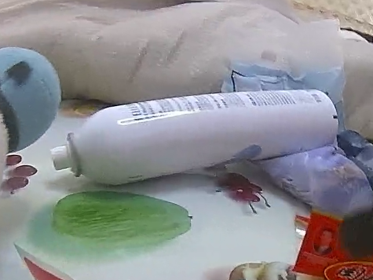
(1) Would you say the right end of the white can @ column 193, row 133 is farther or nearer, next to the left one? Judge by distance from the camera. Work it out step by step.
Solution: Ends: right column 337, row 119; left column 52, row 162
Axis, left to right (right, down, forward): x=0.93, y=-0.15, z=0.34
Result: farther
